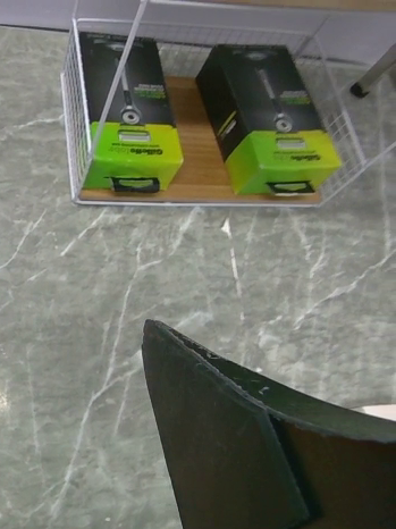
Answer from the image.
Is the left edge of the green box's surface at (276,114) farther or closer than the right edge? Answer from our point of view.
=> Closer
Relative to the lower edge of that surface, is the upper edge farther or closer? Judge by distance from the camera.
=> Farther
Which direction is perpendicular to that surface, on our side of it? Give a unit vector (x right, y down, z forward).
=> [0.41, -0.41, -0.82]
